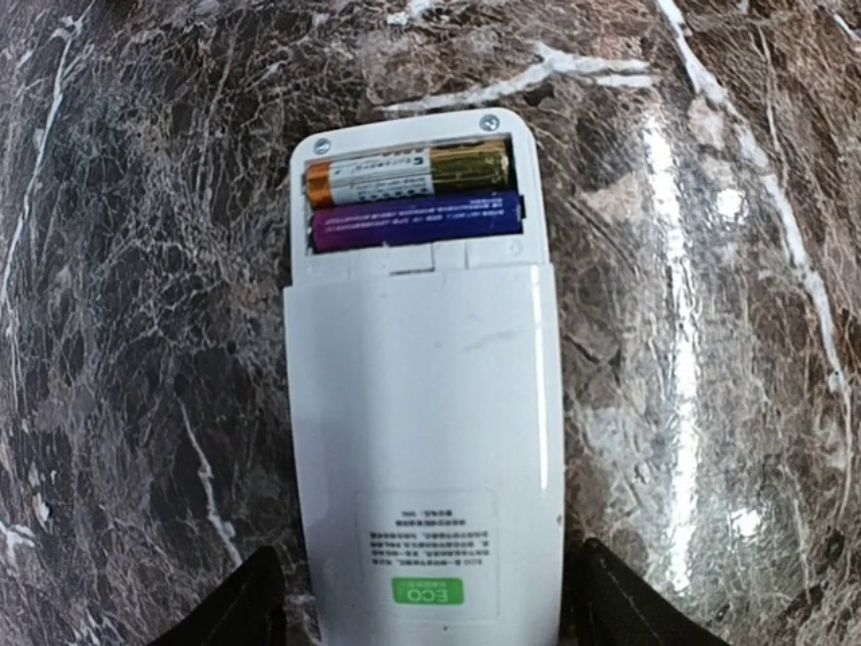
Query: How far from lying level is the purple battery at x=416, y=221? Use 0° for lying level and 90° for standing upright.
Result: 1 degree
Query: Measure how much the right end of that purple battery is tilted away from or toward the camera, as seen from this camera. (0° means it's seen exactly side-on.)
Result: 12 degrees toward
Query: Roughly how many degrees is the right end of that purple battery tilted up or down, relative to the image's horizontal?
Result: 6 degrees up
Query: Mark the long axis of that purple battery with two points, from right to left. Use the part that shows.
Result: x=520, y=212 and x=311, y=233
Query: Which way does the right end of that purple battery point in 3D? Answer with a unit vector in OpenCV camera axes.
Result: (0.98, -0.05, -0.18)
